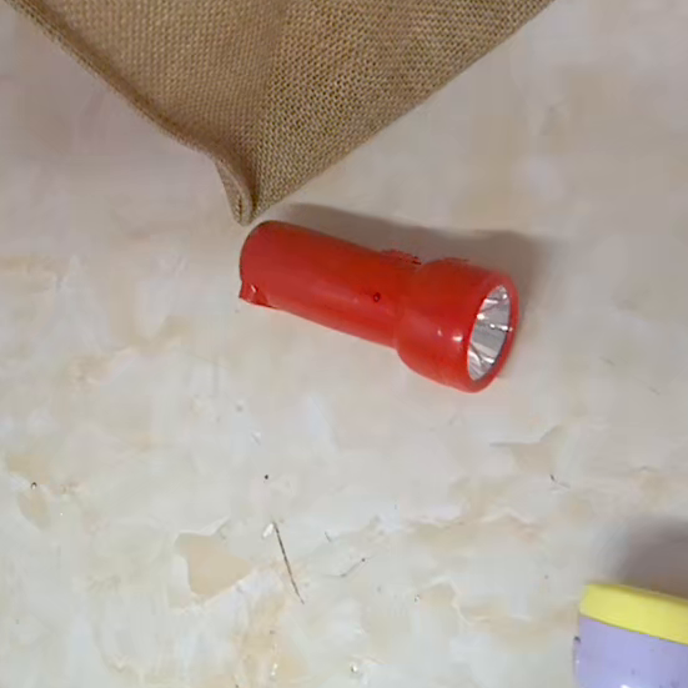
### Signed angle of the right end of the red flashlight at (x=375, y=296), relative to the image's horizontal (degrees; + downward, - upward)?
20

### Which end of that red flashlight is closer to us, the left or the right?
right

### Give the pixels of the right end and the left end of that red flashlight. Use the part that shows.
(x=511, y=346) and (x=243, y=248)

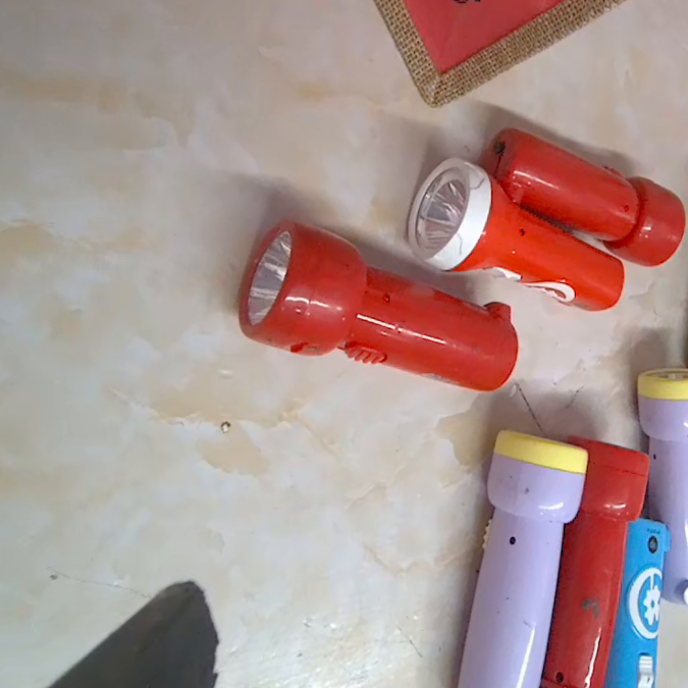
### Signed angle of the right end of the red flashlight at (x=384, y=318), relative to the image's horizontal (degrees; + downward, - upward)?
17

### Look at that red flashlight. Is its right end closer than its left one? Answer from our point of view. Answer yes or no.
no

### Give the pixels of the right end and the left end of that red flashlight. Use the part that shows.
(x=516, y=359) and (x=244, y=275)

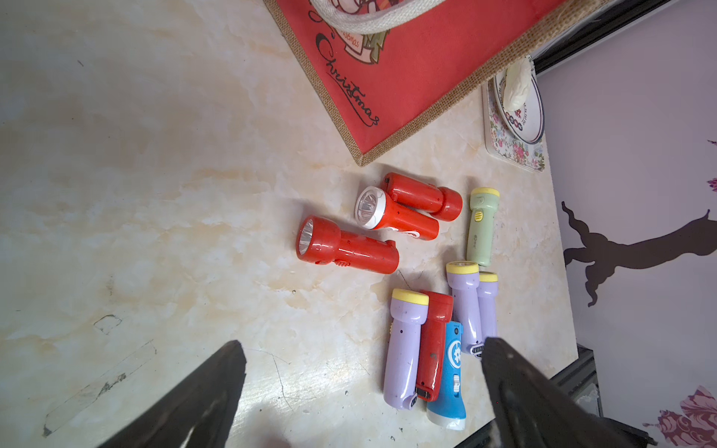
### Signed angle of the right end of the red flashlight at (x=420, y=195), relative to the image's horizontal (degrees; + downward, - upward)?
22

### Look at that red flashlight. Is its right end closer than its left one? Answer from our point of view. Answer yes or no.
no

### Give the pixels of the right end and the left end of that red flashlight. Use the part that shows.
(x=460, y=211) and (x=382, y=180)

